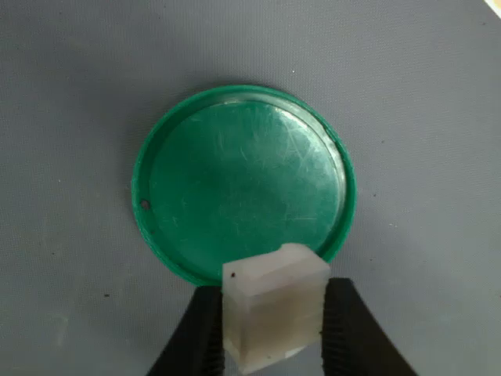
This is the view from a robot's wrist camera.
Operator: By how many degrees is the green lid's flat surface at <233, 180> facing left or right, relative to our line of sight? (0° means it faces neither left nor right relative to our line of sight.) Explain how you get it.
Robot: Normal (right, down, forward): (-0.01, 0.33, -0.95)
Result: Left by 3°.
